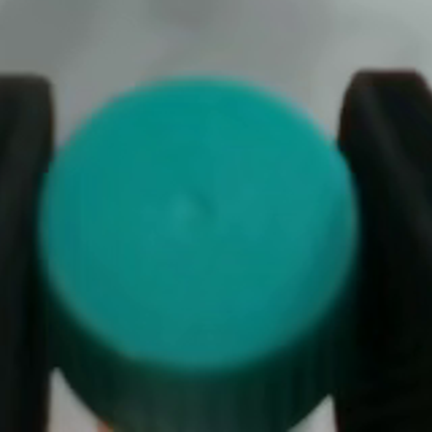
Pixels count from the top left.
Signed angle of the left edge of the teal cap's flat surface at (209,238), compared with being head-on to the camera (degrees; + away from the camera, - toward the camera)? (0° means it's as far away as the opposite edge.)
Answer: -2
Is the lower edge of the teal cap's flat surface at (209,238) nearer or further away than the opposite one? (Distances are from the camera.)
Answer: nearer
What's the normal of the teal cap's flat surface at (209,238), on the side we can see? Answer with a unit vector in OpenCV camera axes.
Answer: (0.03, -0.54, -0.84)
